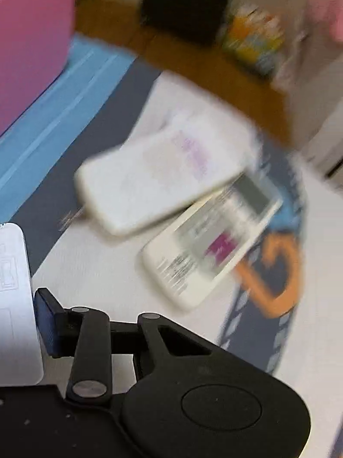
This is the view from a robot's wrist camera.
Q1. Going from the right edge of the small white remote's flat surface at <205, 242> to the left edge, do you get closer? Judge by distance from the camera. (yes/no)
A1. Yes

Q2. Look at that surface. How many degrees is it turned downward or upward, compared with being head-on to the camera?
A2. 30 deg upward

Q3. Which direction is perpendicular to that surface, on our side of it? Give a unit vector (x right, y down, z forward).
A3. x=0.34, y=-0.49, z=-0.80

